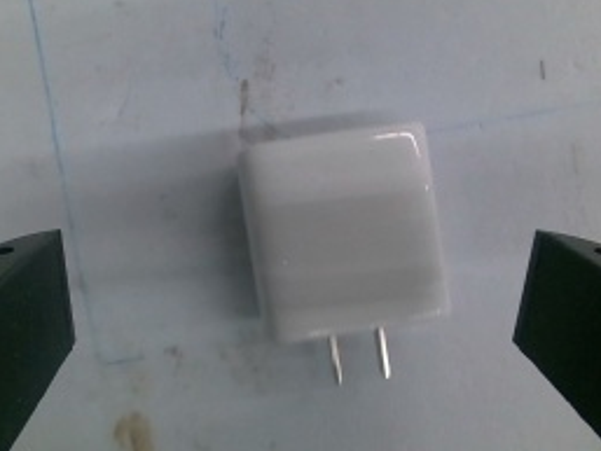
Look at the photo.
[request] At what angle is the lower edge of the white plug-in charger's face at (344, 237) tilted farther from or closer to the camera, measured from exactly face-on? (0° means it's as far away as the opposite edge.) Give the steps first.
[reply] Normal (right, down, forward): (0.14, 0.01, -0.99)
Result: 2 degrees farther from the camera
